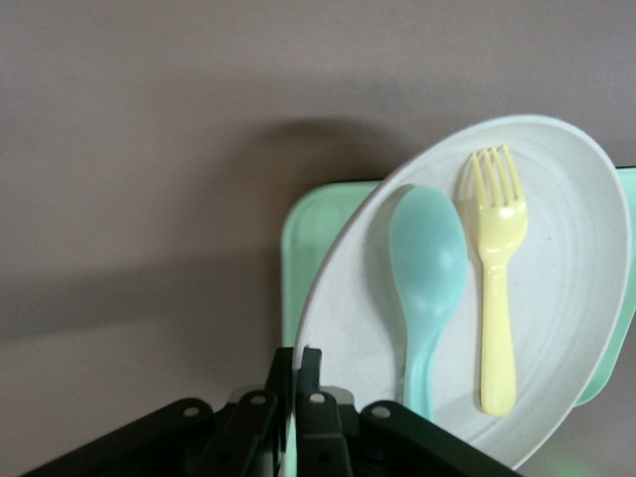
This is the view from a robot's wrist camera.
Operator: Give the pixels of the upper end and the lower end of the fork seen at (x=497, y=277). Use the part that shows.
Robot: (x=500, y=144) and (x=493, y=415)
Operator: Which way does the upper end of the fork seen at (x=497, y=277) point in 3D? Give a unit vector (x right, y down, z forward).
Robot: x=-0.14, y=-0.93, z=-0.34
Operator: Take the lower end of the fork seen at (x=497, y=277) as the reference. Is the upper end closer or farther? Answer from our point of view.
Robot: closer
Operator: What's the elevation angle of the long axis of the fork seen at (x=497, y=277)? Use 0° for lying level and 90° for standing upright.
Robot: 3°
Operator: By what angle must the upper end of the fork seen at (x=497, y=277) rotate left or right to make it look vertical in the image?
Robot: turn it left by 2°
